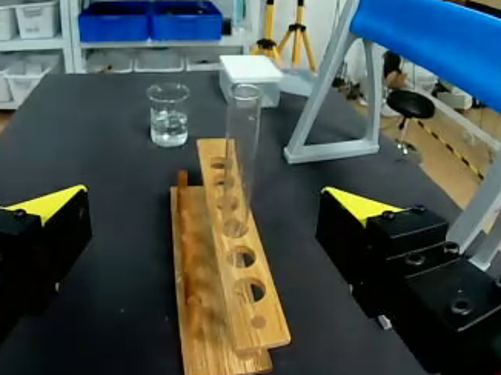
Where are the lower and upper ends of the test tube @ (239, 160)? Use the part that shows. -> (230, 237) and (247, 84)
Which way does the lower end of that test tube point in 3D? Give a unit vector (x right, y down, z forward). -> x=-0.10, y=0.75, z=0.65
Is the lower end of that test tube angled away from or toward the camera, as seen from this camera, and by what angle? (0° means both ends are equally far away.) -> 39° away from the camera.
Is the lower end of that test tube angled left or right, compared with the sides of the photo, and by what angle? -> 6° left.
